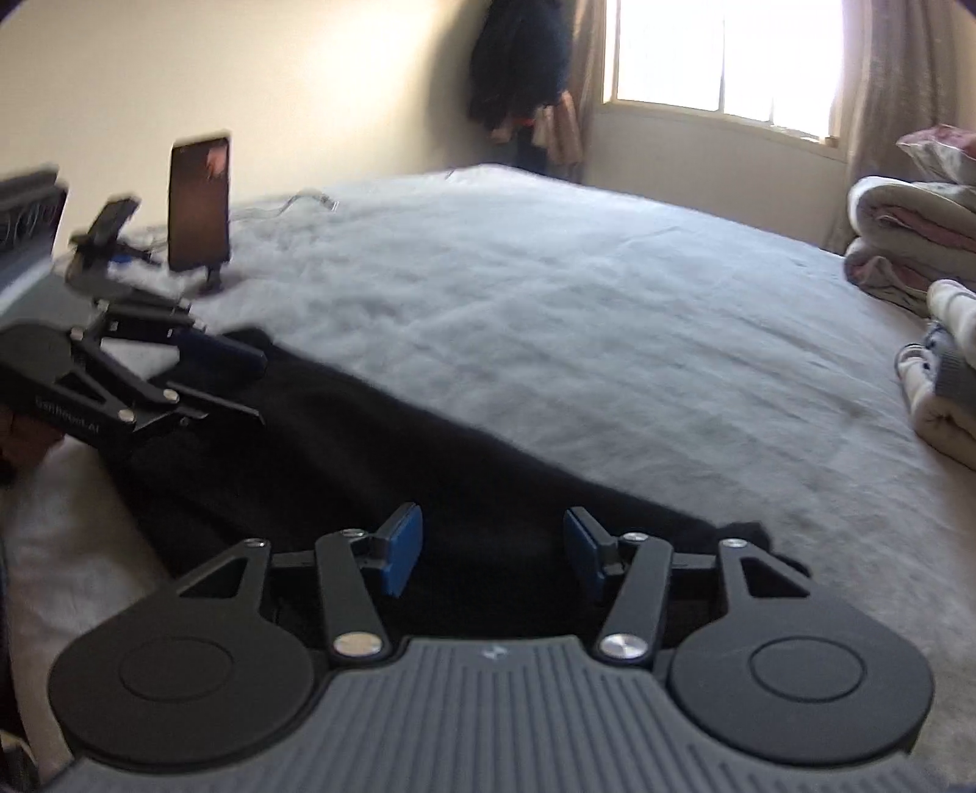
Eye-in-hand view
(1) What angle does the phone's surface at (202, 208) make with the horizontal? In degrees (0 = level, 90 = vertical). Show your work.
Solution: Normal (right, down, forward): [0.40, 0.12, -0.91]
Up: [0.04, -0.85, -0.53]
Result: 66 degrees.
